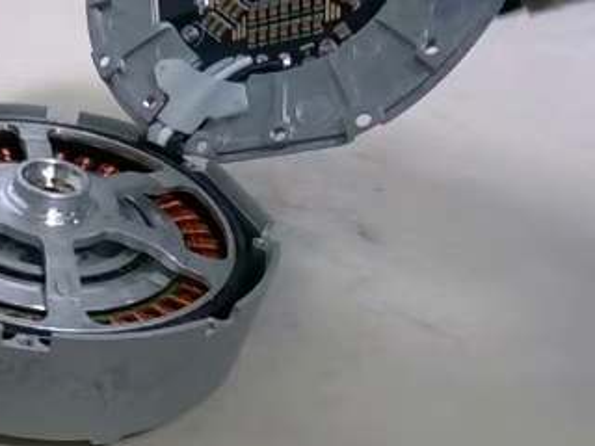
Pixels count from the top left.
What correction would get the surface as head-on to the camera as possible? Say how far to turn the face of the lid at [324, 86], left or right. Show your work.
Normal (right, down, forward): [-0.13, -0.18, -0.97]
Result: turn it 7° right
